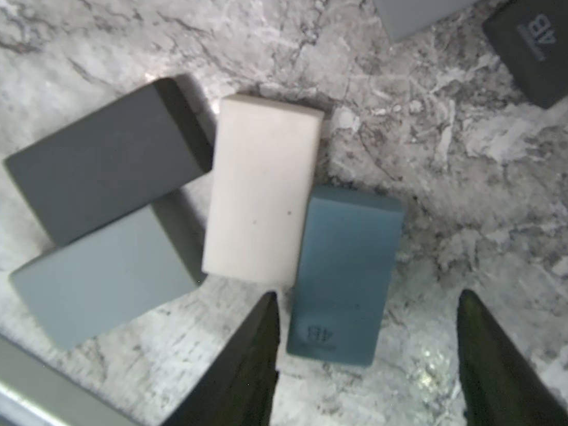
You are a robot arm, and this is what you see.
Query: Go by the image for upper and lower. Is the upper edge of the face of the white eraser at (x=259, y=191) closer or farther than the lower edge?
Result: closer
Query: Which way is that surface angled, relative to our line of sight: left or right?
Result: left
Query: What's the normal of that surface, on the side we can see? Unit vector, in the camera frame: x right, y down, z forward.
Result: (-0.22, 0.42, -0.88)
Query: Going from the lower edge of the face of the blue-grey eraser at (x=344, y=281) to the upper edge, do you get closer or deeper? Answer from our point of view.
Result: closer
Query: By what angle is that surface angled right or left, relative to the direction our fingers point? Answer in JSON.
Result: {"direction": "none", "degrees": 0}
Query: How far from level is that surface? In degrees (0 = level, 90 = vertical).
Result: 1°
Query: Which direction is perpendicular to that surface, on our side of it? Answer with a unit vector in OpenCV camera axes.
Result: (-0.23, 0.40, -0.89)
